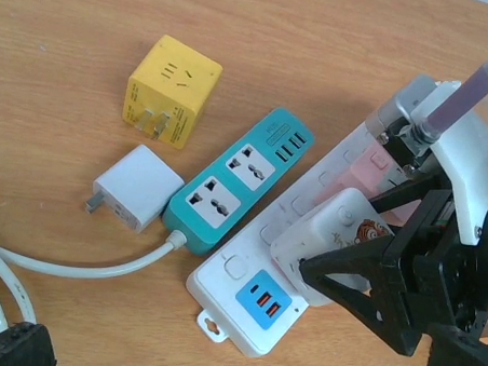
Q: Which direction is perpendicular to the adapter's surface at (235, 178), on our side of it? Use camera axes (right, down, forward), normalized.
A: [0.35, -0.44, -0.83]
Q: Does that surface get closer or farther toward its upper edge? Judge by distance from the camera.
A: farther
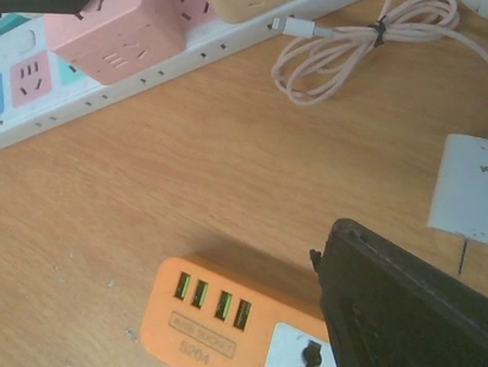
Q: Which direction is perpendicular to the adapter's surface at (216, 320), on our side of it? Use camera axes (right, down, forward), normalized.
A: [-0.25, -0.14, -0.96]
